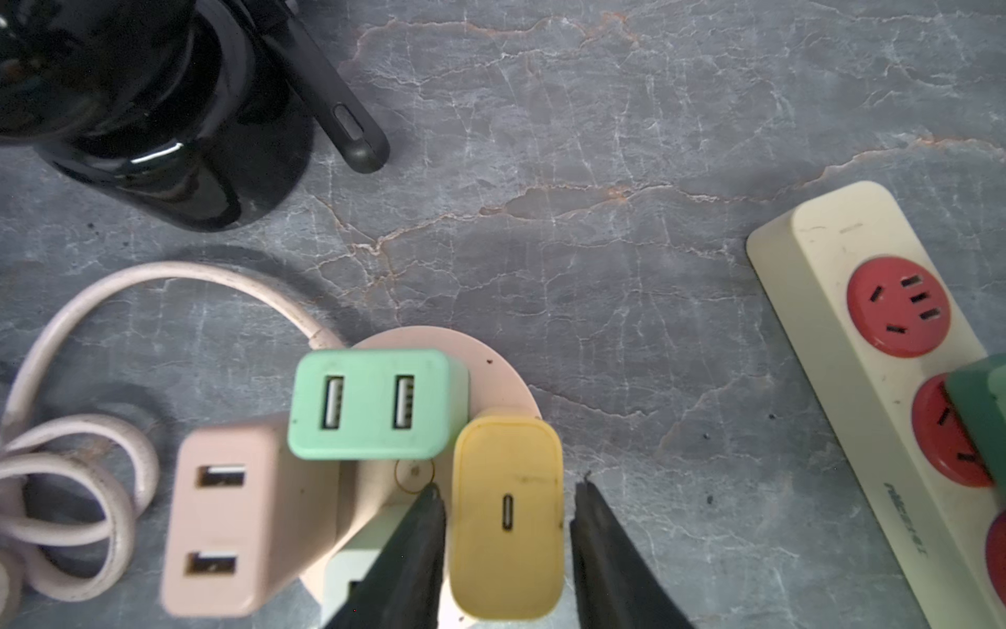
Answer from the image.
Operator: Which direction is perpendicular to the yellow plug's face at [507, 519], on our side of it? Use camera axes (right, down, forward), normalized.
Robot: [-0.02, -0.21, -0.98]
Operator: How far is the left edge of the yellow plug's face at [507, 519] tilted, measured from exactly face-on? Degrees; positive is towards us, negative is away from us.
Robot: -1
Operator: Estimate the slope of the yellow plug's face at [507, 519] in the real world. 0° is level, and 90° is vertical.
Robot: 2 deg
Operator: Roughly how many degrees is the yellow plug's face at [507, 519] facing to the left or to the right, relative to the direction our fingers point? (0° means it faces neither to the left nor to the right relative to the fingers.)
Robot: 1 deg left
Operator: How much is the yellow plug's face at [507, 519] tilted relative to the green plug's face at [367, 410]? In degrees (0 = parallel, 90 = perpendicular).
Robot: 2 deg
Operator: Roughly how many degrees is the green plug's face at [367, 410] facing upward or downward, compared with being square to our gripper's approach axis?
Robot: 39 deg up
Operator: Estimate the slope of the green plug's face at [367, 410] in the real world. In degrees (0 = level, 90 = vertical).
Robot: 1 deg
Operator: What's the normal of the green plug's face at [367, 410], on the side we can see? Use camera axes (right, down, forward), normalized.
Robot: [-0.01, -0.19, -0.98]
